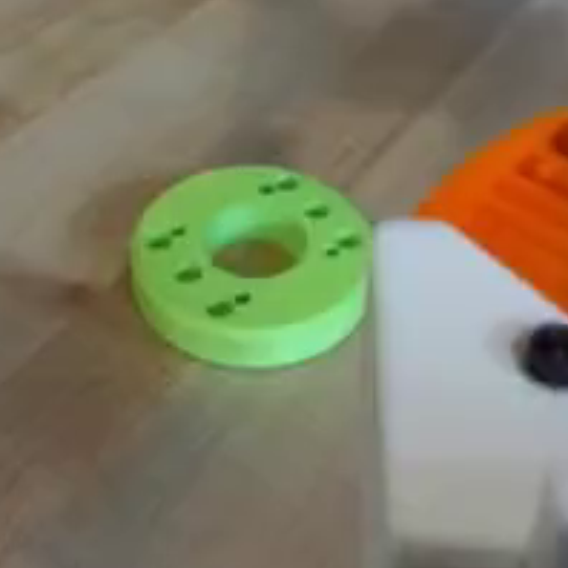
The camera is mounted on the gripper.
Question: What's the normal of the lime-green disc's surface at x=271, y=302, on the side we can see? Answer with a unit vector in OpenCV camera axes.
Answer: (0.01, -0.68, -0.74)

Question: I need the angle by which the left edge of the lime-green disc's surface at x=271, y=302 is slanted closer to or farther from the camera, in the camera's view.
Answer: 0°.

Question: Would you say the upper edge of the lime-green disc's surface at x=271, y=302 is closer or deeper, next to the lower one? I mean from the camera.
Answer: Deeper.

